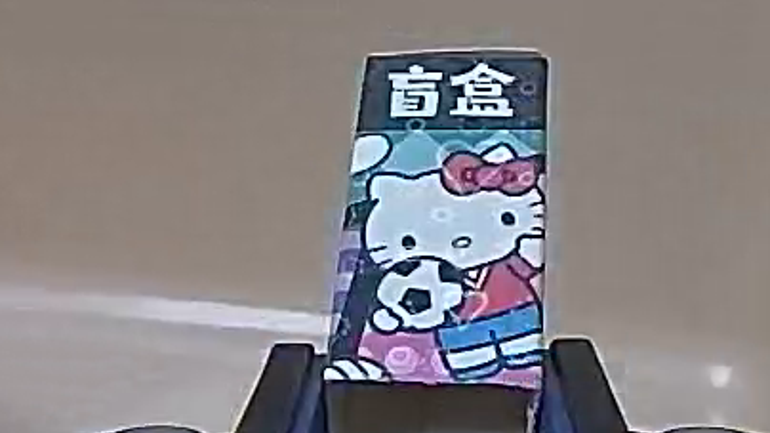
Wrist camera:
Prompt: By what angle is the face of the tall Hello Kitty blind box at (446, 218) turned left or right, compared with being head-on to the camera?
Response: Left by 4 degrees.

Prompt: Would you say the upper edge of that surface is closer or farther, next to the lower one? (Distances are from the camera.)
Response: Farther.

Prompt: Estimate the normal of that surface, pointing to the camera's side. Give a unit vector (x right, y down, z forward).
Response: (-0.09, -0.61, -0.79)

